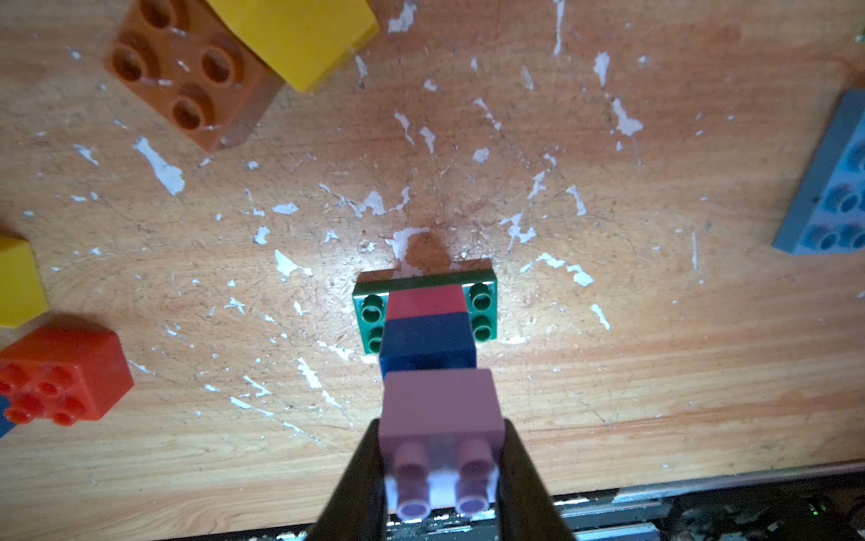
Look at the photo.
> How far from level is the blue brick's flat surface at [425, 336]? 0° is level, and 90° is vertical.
89 degrees
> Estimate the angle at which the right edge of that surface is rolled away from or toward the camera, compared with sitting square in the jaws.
3 degrees toward the camera
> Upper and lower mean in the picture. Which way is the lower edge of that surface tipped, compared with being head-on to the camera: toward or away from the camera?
toward the camera
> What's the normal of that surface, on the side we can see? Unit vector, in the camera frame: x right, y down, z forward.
[-0.07, -0.88, -0.47]
